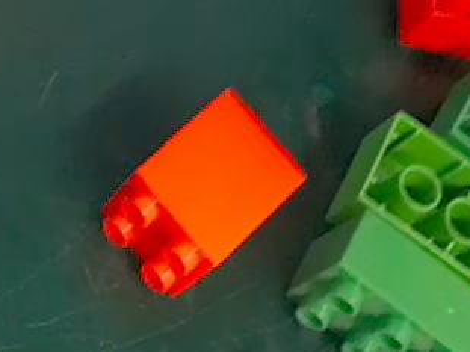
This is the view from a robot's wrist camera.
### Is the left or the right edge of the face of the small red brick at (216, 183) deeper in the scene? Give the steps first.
Normal (right, down, forward): (0.42, -0.30, -0.85)
Result: right

